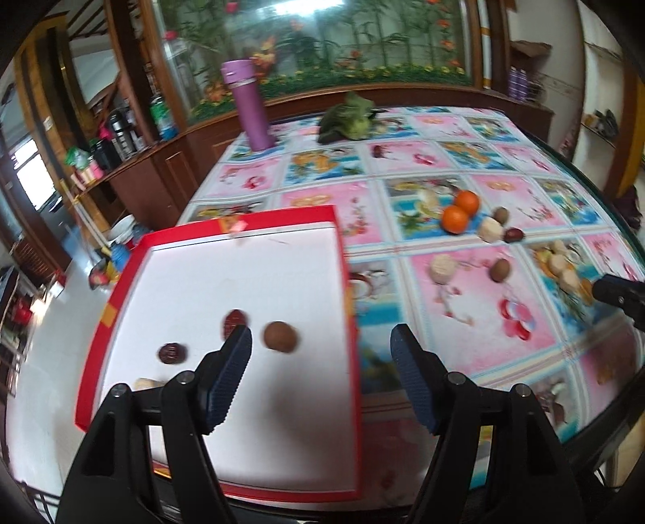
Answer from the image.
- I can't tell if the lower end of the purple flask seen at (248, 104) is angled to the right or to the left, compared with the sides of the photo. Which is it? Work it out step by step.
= Ends: lower (264, 150); upper (233, 58)
Result: right
